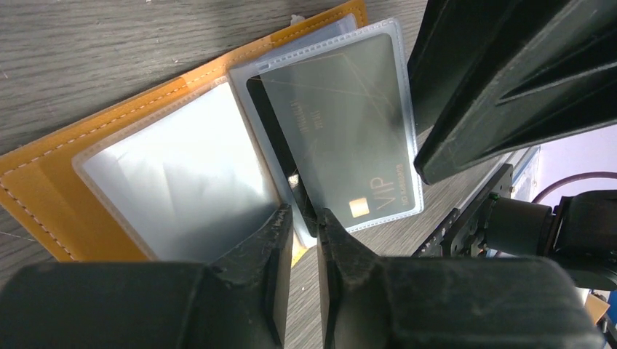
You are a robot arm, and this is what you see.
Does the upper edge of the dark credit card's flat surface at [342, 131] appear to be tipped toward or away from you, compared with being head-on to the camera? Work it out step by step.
Normal (right, down, forward): [0.02, 0.52, -0.86]
Result: toward
